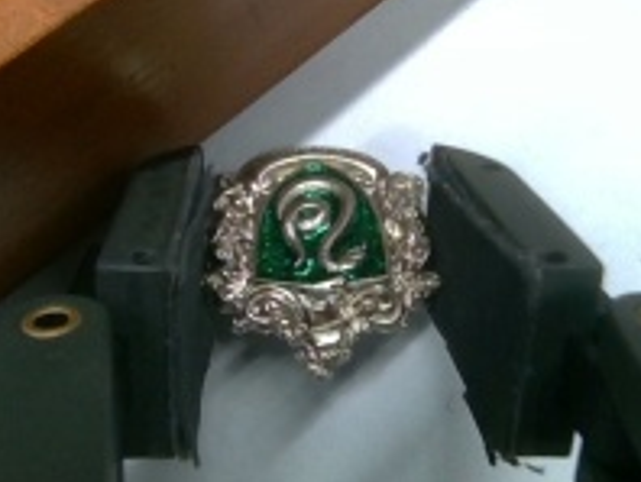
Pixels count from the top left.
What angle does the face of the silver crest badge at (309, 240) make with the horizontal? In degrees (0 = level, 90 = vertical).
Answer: 16 degrees.
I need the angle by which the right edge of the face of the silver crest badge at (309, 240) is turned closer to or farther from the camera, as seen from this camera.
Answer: 8 degrees farther.
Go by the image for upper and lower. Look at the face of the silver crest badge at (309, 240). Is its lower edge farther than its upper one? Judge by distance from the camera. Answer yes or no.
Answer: No.
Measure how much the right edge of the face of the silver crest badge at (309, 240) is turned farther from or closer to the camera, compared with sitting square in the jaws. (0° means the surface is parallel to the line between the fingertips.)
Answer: 2 degrees farther.
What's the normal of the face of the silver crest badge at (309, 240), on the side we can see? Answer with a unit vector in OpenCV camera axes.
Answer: [0.13, -0.52, -0.84]
